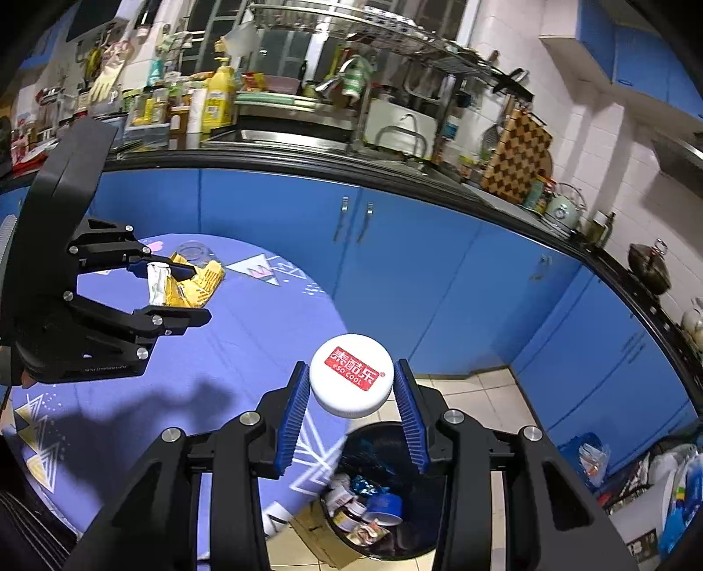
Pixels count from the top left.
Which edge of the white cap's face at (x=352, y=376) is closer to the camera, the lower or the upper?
lower
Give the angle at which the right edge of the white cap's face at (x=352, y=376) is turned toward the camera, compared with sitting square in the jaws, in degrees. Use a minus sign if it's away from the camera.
0
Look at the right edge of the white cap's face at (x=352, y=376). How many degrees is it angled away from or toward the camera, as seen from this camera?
0 deg
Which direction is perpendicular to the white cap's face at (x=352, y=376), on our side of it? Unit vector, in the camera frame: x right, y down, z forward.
(0.00, -0.57, -0.82)
